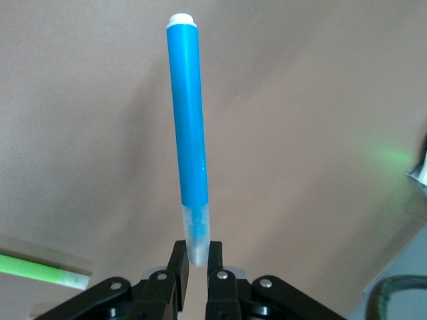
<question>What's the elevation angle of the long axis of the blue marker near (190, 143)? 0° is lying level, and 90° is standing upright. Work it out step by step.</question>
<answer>Ends: upper (179, 13); lower (201, 265)
Axis, lower to upper (right, down, forward): [-0.06, -0.96, -0.28]
Up: [0.34, 0.39, -0.86]
Result: 9 degrees</answer>
